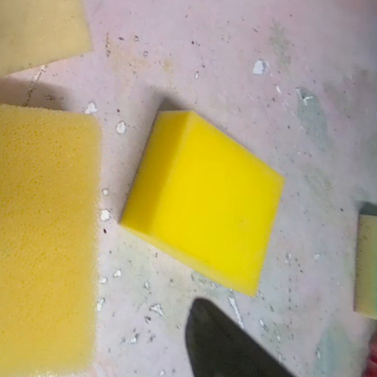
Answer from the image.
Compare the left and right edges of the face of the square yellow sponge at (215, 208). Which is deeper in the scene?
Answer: right
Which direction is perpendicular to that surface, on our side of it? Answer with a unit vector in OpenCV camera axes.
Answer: x=0.72, y=0.11, z=-0.69
